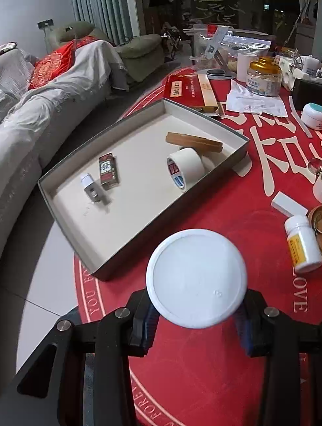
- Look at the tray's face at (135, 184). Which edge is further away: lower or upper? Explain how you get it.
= Normal (right, down, forward): (-0.15, -0.52, -0.84)
Result: Upper
